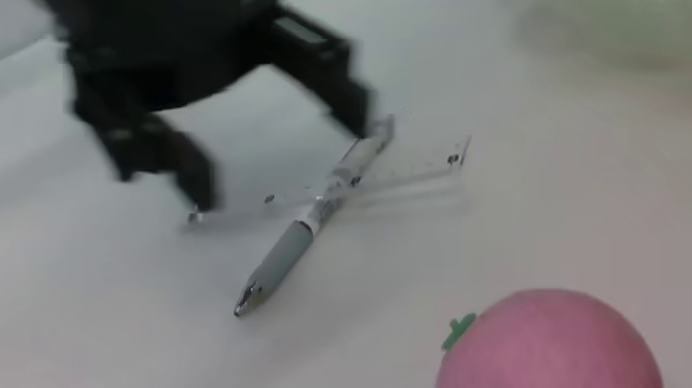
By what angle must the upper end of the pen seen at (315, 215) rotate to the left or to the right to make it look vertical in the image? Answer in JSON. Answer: {"turn": "left", "degrees": 38}
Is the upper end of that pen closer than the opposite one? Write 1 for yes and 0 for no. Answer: 0
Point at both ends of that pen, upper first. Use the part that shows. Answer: (391, 118) and (237, 316)
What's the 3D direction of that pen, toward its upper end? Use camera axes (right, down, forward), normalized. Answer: (0.47, -0.60, 0.65)
